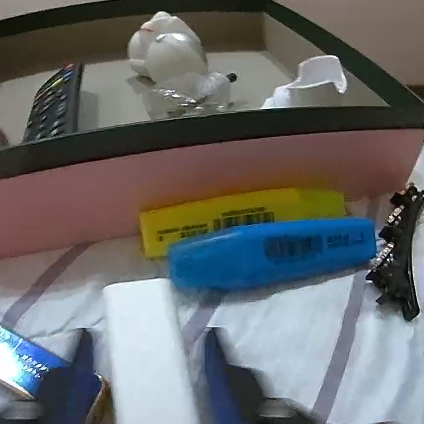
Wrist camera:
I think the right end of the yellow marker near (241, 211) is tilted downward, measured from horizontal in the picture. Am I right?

no

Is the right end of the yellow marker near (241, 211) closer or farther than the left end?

farther

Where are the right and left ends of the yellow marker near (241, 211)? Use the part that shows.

(344, 194) and (137, 229)

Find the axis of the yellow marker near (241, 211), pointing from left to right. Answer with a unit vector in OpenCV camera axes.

[0.96, -0.16, 0.23]

